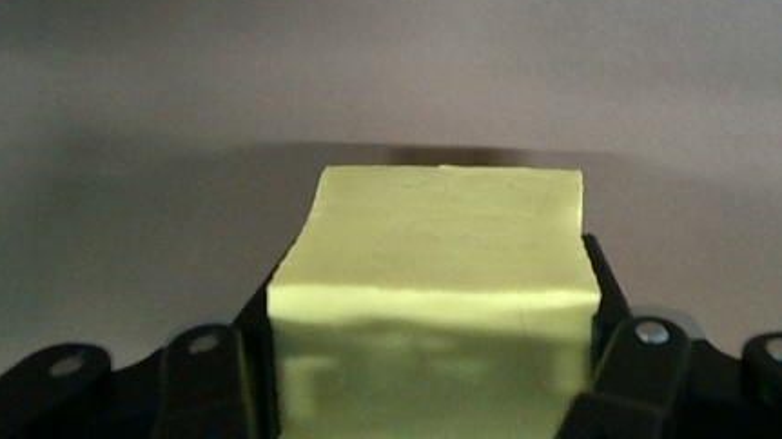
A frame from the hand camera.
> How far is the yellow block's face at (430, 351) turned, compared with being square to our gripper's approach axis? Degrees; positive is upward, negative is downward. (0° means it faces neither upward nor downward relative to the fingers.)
0
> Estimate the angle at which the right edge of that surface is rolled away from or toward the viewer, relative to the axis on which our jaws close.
Away by 1°.
